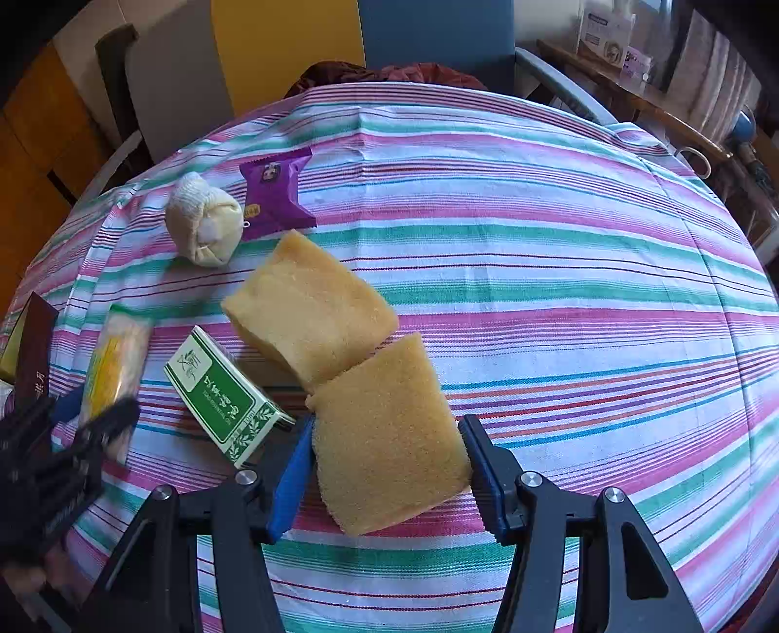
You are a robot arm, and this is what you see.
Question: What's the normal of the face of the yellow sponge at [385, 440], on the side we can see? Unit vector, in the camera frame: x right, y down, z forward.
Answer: (-0.13, -0.48, -0.87)

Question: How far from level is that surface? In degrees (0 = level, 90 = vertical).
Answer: 5°

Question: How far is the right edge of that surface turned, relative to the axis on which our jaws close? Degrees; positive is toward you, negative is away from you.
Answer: 8

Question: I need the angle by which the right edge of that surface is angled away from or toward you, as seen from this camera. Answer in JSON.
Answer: {"direction": "toward", "degrees": 8}

